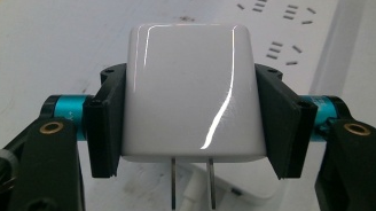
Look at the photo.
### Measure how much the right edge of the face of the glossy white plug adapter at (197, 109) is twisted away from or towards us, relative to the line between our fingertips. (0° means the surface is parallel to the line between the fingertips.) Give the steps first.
Normal (right, down, forward): (0.04, -0.17, -0.98)
Line between the fingertips: (1.00, 0.00, 0.09)
Result: 2° towards

